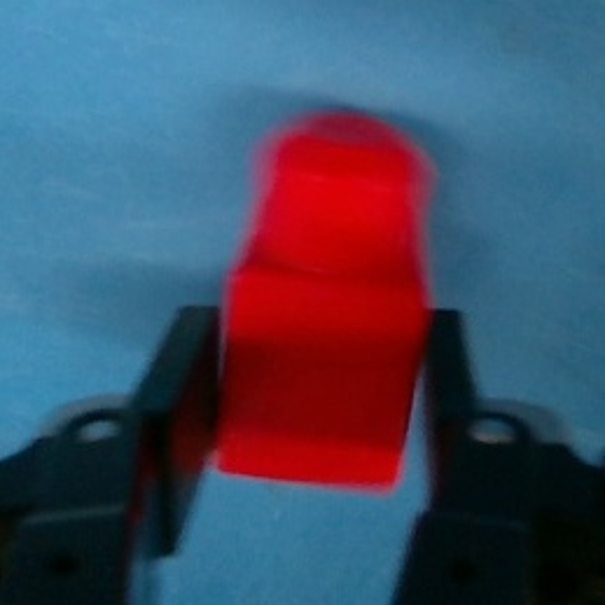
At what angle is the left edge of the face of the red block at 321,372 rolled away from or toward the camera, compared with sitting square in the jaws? 0 degrees
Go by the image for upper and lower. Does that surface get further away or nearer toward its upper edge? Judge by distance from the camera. nearer
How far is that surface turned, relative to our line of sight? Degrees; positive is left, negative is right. 4
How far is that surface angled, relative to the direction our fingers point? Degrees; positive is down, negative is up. 4
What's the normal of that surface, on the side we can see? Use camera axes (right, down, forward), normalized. (-0.08, 0.41, -0.91)
